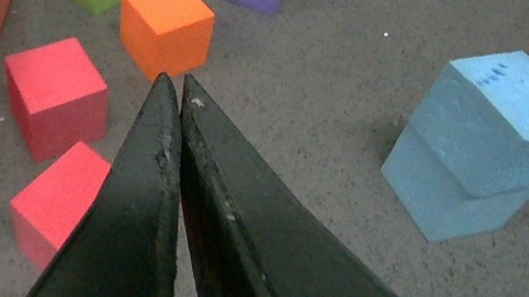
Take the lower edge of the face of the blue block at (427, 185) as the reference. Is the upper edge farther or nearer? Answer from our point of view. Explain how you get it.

Normal (right, down, forward): [-0.91, 0.14, -0.39]
Result: nearer

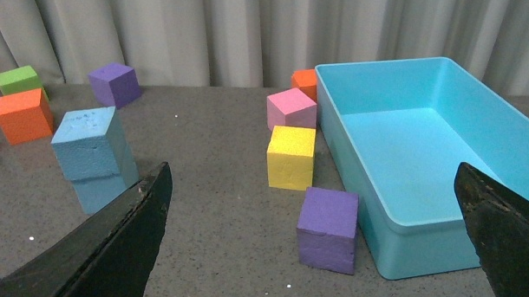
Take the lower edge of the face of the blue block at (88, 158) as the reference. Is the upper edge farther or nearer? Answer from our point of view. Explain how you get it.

Normal (right, down, forward): [0.21, 0.66, -0.72]
Result: nearer

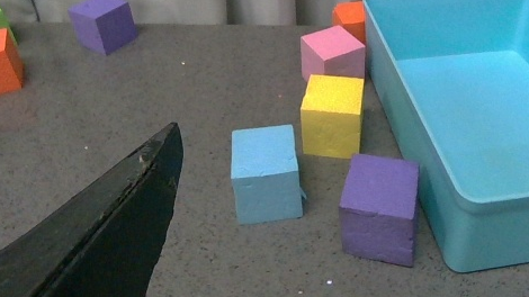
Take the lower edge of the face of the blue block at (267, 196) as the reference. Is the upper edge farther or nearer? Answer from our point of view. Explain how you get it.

Normal (right, down, forward): [0.05, 0.69, -0.72]
Result: nearer

